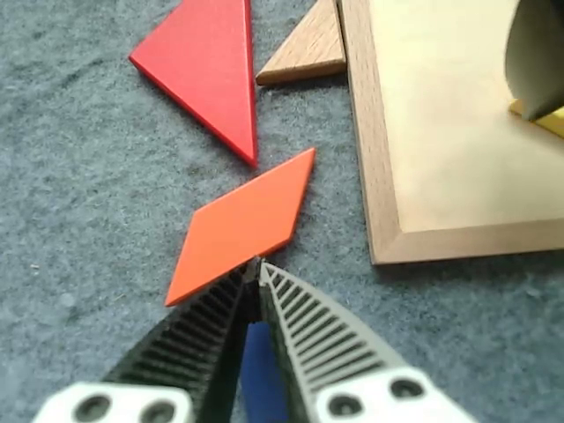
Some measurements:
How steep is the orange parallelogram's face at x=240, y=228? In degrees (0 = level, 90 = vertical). 2 degrees
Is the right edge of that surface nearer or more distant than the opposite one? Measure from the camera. nearer
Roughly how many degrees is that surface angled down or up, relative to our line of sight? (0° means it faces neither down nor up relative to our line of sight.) 11 degrees up
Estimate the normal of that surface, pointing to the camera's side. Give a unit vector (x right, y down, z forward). x=-0.11, y=-0.22, z=-0.97
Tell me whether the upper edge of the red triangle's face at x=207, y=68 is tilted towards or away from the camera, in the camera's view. away
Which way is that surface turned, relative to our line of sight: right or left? left
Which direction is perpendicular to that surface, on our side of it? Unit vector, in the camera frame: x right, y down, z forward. x=-0.09, y=-0.22, z=-0.97
